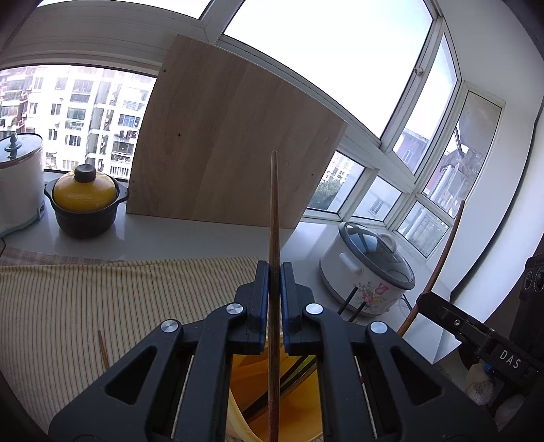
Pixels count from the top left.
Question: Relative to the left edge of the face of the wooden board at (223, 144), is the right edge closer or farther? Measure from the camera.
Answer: farther

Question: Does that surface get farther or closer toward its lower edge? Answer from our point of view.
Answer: farther

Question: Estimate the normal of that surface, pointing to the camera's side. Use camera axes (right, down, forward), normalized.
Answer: (0.49, 0.55, -0.68)

